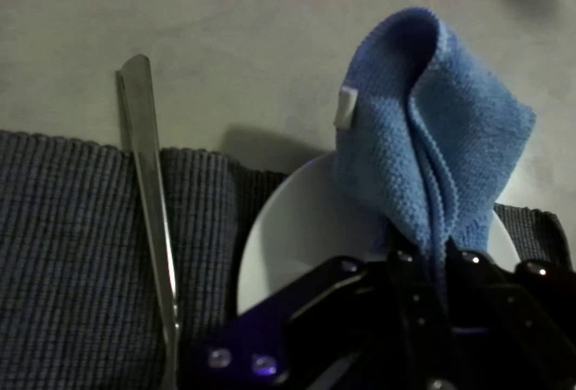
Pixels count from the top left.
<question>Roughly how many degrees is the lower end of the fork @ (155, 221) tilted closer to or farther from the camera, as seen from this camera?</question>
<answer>closer by 20°</answer>
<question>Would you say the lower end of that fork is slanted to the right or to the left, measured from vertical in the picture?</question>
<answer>right</answer>
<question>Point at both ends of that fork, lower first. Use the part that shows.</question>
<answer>(180, 388) and (130, 54)</answer>
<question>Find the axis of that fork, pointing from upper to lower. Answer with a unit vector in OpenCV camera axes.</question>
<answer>(0.22, 0.93, -0.30)</answer>
